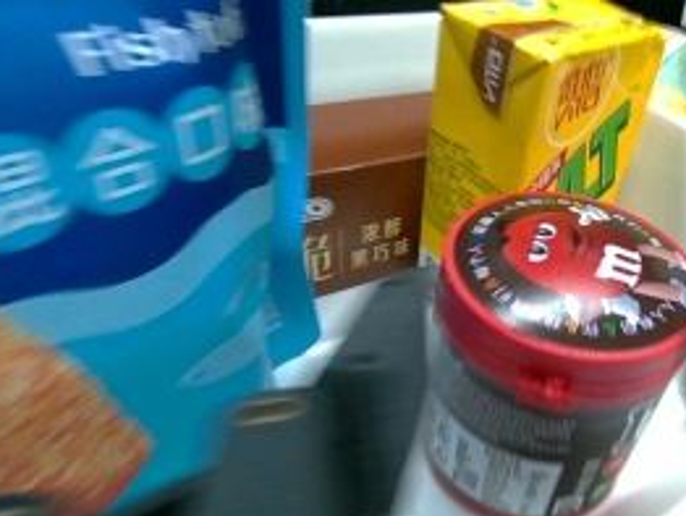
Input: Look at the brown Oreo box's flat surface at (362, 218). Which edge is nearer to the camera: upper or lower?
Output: the upper edge
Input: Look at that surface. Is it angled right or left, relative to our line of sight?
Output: right
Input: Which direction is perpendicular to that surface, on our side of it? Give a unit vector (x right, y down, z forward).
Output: (0.38, 0.57, -0.73)
